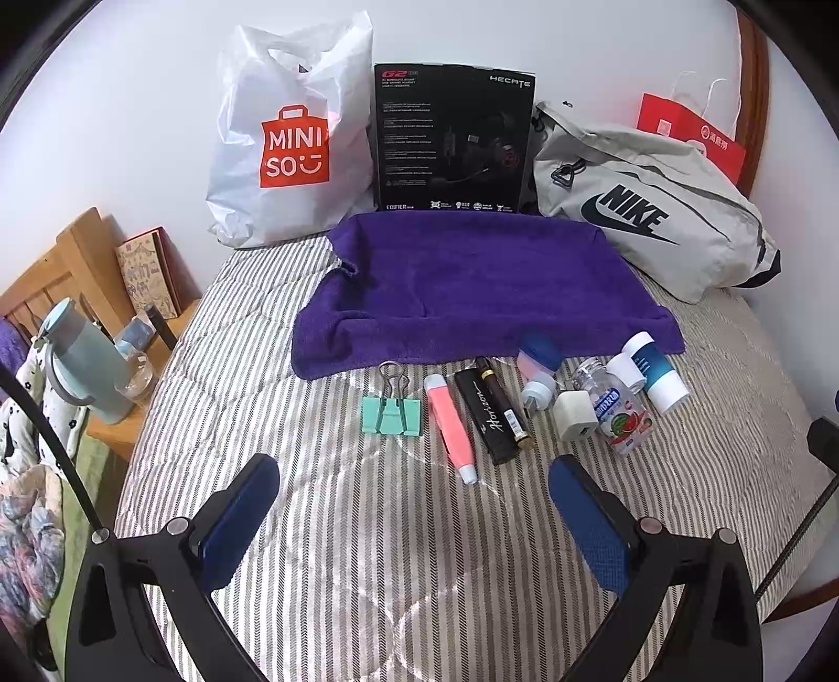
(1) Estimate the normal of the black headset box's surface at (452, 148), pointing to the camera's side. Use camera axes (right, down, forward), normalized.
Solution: x=0.04, y=0.73, z=-0.69
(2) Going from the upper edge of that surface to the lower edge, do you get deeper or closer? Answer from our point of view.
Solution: Deeper
